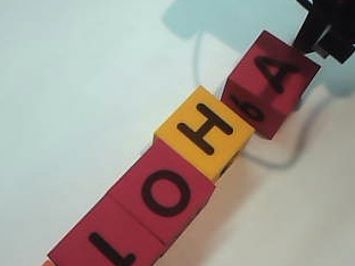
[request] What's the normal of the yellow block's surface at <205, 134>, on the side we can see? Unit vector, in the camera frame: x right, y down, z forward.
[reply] (0.08, -0.37, -0.93)
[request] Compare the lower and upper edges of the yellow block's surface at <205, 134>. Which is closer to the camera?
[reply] lower
